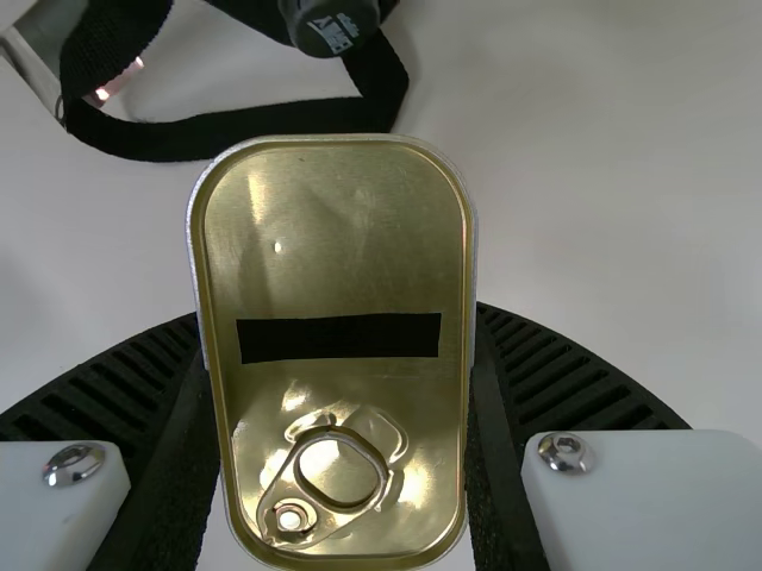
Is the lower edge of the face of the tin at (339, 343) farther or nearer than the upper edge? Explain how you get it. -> Normal (right, down, forward): (0.01, 0.16, -0.99)
Result: farther
